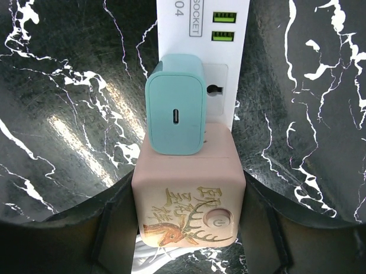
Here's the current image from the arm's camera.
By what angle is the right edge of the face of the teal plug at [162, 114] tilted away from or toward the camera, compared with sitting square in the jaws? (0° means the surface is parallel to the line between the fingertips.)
0 deg.

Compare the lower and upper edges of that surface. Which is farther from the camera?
Lower.

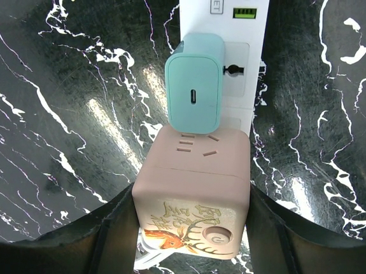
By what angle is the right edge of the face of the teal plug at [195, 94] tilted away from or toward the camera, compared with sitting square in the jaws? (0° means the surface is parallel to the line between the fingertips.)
Toward by 8 deg.

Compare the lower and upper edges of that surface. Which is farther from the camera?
Lower.

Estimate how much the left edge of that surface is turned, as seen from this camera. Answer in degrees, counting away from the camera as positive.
9

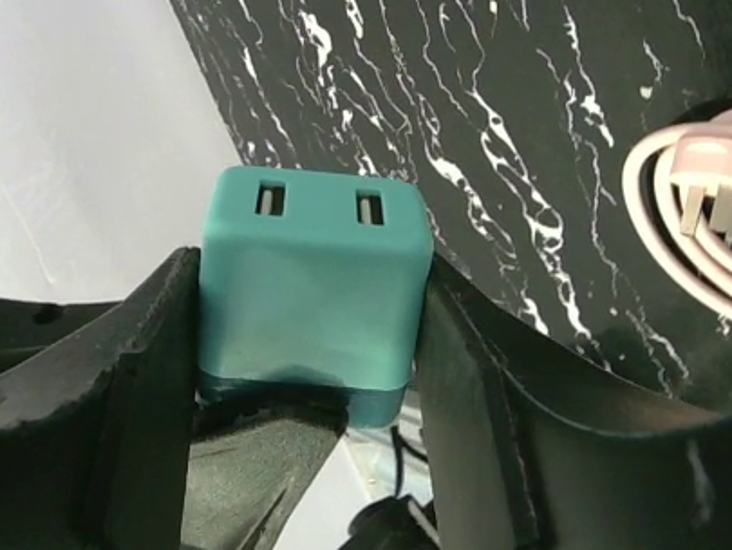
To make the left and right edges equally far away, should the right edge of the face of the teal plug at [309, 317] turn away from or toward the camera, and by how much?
0 deg.

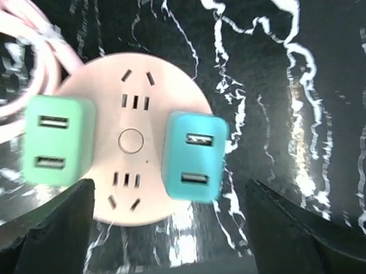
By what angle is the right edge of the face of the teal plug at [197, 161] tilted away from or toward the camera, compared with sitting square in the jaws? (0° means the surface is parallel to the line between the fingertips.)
Away by 6 deg.

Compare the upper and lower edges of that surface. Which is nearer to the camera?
Upper.

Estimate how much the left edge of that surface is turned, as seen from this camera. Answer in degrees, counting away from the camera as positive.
-10

